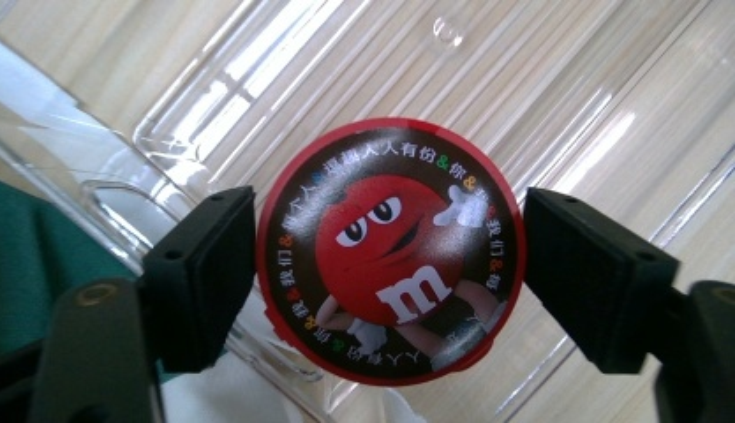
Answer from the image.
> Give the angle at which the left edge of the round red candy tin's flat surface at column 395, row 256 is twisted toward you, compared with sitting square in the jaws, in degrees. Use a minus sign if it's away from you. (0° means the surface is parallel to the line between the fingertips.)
-1
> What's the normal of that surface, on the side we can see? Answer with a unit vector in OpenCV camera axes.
[0.00, 0.03, -1.00]
